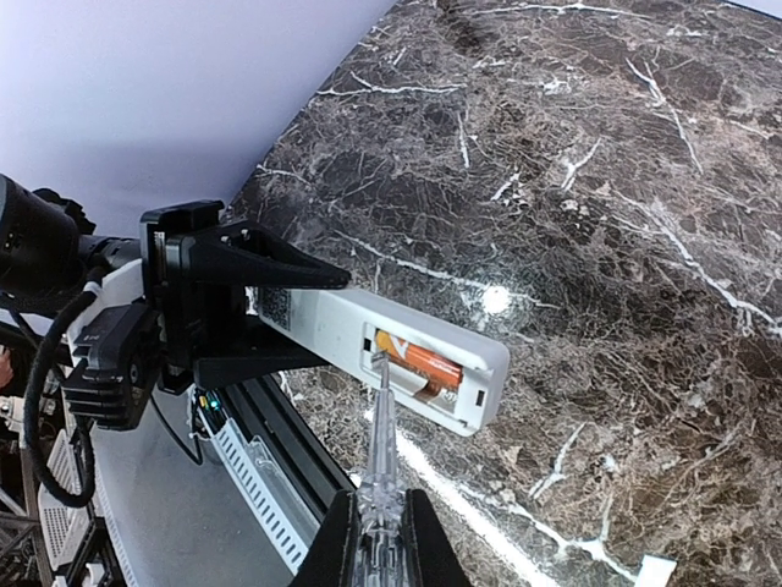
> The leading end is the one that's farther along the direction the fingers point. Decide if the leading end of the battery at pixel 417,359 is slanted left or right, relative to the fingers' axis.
left
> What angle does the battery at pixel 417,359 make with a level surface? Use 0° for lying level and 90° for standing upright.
1 degree
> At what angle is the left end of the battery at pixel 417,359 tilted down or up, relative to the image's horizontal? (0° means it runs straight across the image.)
27 degrees up
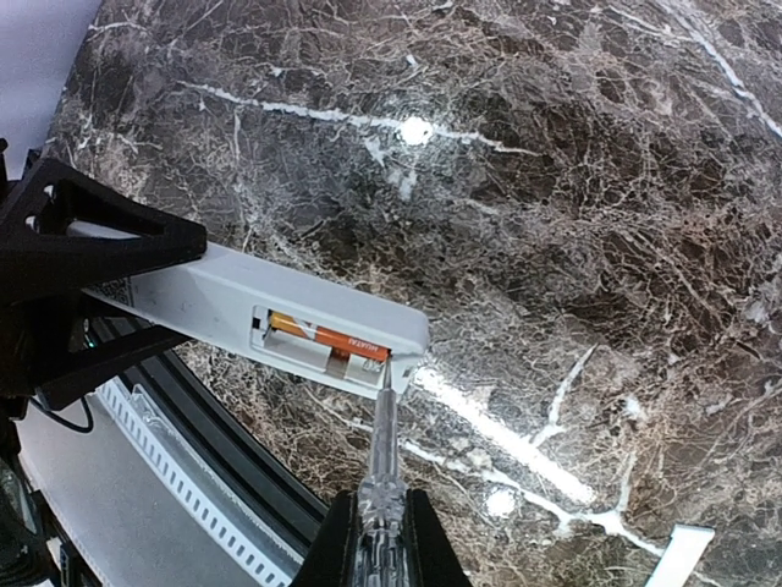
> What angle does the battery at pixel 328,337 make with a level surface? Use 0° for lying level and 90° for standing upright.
23 degrees
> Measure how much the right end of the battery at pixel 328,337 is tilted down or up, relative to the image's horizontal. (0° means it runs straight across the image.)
18 degrees down
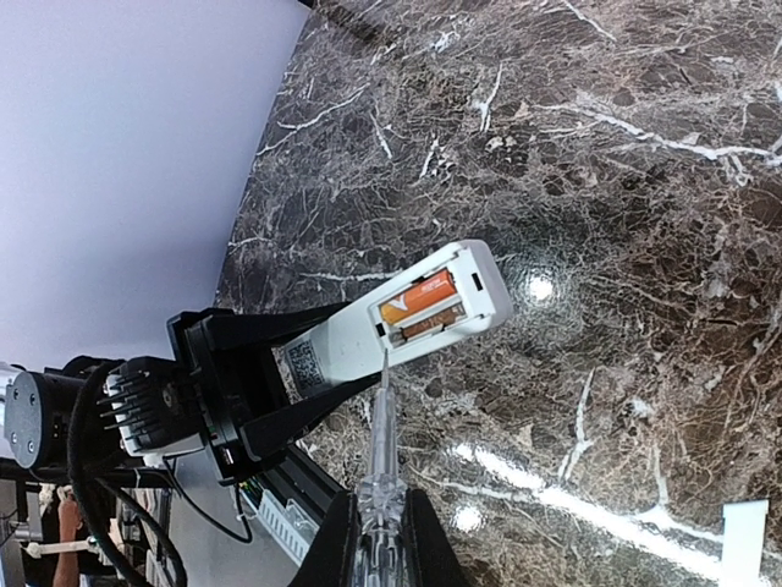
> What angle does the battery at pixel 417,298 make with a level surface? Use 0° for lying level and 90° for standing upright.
7 degrees
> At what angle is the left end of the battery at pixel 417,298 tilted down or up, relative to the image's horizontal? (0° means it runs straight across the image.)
28 degrees down
